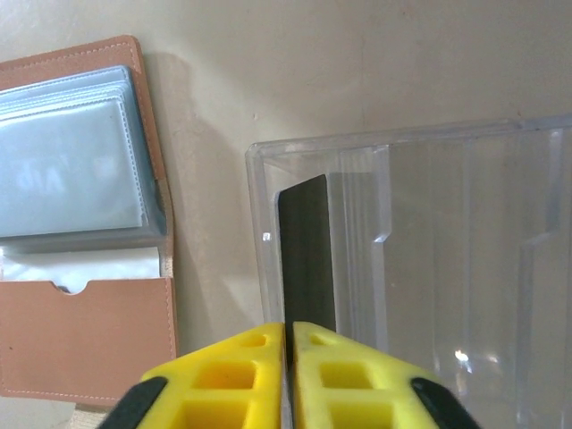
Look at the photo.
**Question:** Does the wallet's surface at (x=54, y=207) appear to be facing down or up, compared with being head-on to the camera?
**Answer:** Down

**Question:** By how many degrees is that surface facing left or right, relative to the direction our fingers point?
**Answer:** 11° left

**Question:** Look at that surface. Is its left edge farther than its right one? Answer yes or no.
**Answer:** Yes

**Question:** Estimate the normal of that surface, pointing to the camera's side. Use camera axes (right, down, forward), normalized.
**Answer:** (-0.19, 0.19, -0.96)

